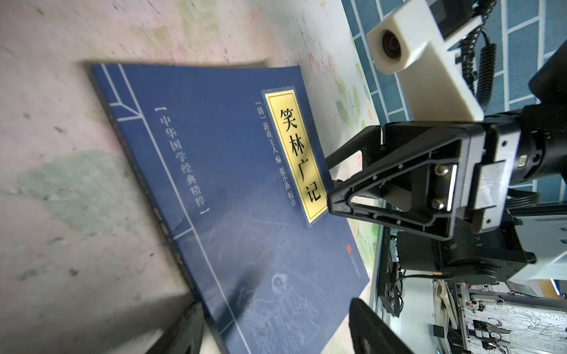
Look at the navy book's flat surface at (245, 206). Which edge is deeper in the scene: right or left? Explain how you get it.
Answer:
Normal (right, down, forward): x=0.68, y=-0.20, z=-0.70
Result: right
